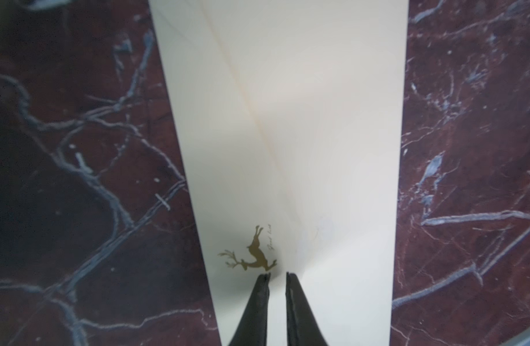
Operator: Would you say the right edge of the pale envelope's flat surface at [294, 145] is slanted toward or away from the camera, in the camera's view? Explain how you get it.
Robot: Normal (right, down, forward): (0.10, 0.24, -0.97)
Result: Away from the camera.
